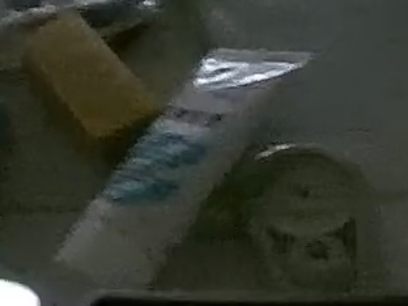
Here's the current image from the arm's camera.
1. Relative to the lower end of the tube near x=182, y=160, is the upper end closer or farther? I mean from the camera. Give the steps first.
Ends: upper x=278, y=31; lower x=86, y=286
Axis, lower to upper (right, down, forward): (0.53, -0.73, 0.43)
Result: farther
